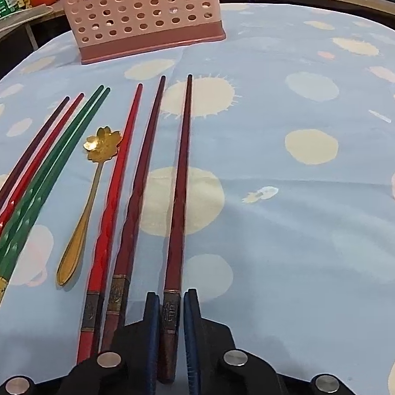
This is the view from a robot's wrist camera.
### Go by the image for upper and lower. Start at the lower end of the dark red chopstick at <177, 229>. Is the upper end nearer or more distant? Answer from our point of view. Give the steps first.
Ends: upper <189, 75>; lower <164, 383>
Axis, lower to upper (right, down, forward): x=0.02, y=-0.75, z=0.66
Result: More distant

